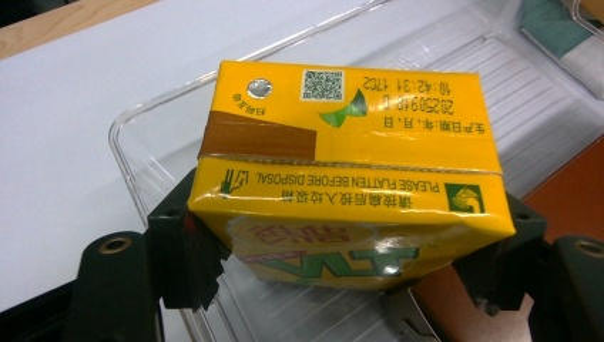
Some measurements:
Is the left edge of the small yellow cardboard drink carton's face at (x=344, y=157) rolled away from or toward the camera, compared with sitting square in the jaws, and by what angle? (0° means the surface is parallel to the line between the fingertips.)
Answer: Away by 1°
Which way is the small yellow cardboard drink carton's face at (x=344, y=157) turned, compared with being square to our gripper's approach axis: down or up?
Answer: Up
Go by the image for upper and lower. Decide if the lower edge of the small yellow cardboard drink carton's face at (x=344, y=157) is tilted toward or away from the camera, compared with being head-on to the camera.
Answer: Toward
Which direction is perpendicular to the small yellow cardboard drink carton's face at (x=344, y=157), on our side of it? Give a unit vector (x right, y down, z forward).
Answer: (-0.02, -0.41, -0.91)
